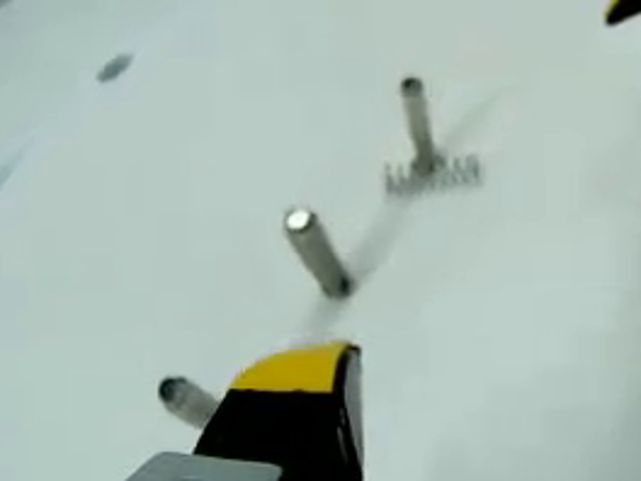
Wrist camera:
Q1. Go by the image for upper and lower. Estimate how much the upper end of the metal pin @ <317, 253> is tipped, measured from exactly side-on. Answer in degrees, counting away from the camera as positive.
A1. -52

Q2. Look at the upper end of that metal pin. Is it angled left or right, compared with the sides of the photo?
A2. left

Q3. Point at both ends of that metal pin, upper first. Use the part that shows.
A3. <291, 209> and <344, 296>

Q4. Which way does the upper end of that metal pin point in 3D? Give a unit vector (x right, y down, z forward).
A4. (-0.32, -0.56, -0.77)

